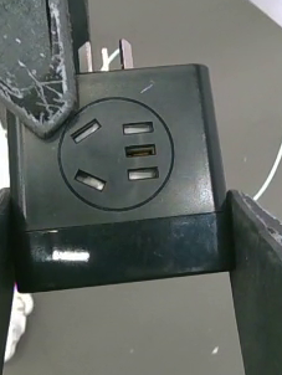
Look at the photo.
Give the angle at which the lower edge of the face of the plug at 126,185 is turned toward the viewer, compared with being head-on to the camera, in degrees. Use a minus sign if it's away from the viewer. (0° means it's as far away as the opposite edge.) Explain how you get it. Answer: Normal (right, down, forward): (0.09, -0.08, -0.99)
Result: 5
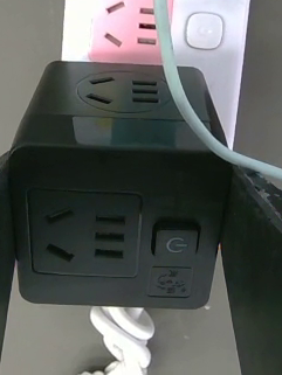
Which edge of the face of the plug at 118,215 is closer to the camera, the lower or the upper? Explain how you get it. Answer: Normal (right, down, forward): (0.03, 0.54, -0.84)
Result: Upper.
